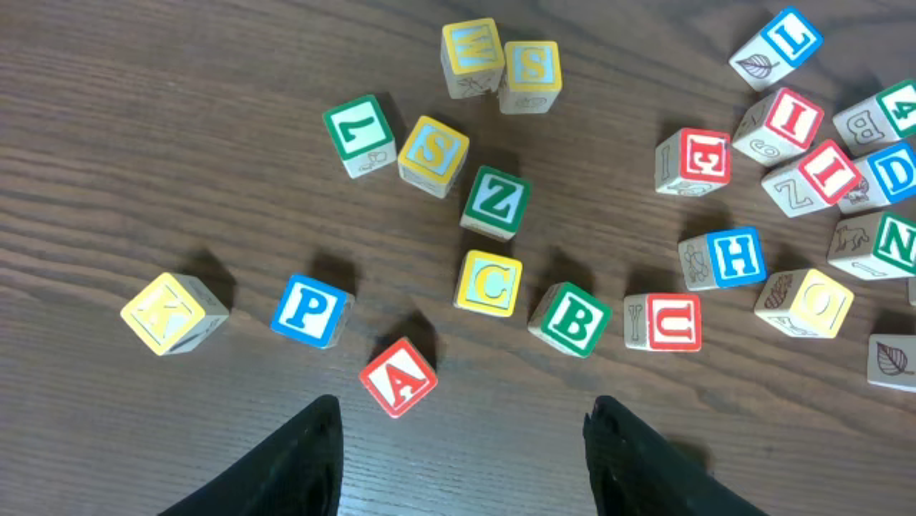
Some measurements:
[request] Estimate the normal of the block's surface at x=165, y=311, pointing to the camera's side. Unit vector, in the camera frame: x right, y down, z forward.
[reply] x=0.07, y=-0.15, z=-0.99
